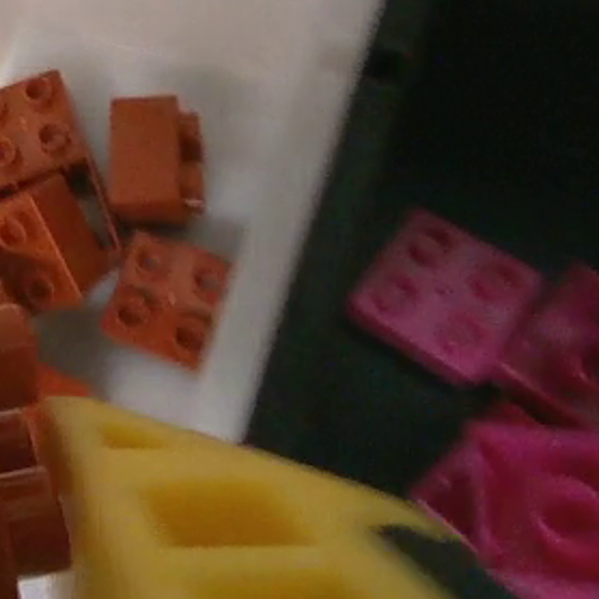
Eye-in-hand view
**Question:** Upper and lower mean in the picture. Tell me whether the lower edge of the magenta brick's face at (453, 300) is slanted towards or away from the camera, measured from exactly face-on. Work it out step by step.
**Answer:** Normal (right, down, forward): [0.02, -0.21, -0.98]
Result: towards

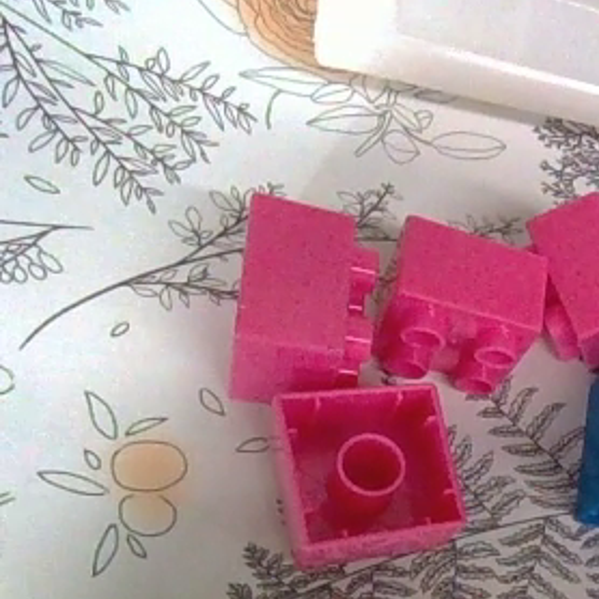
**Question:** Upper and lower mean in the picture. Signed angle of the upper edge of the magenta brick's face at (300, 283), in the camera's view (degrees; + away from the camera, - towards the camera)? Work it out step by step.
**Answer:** Normal (right, down, forward): [0.10, -0.47, -0.88]
Result: 29

